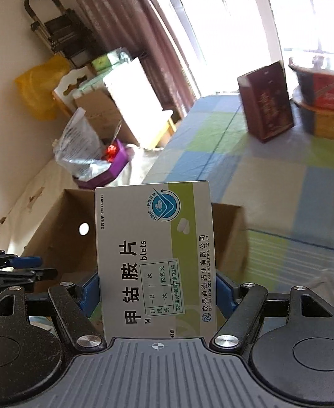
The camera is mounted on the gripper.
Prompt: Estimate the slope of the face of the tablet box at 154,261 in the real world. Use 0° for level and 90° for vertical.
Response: 38 degrees.

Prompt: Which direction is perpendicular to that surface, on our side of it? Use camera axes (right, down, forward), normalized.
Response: x=0.03, y=-0.16, z=-0.99

